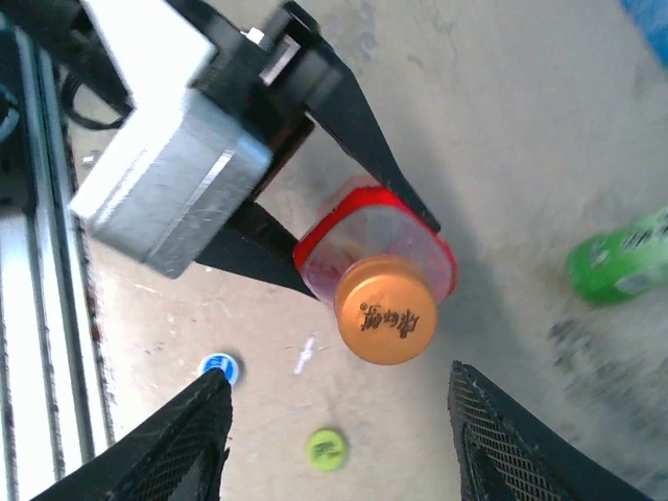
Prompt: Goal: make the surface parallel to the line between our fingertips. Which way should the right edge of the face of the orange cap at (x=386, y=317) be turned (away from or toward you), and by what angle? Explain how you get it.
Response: Normal (right, down, forward): x=-0.01, y=0.18, z=-0.98
Line between the fingertips: x=1.00, y=-0.01, z=-0.02
Result: turn it 1° toward me

